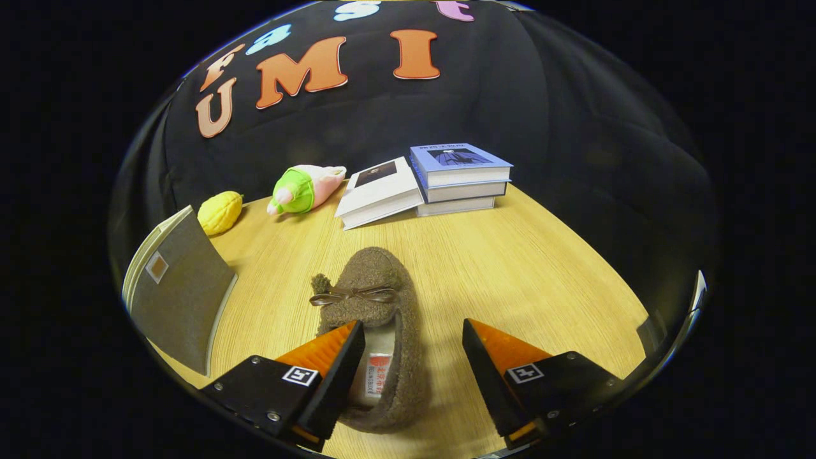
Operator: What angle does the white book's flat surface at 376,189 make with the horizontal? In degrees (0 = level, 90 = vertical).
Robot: 14°
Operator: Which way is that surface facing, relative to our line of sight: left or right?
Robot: left
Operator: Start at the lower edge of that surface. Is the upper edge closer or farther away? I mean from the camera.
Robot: farther away
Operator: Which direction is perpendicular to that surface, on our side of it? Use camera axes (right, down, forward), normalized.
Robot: (-0.33, -0.73, -0.60)
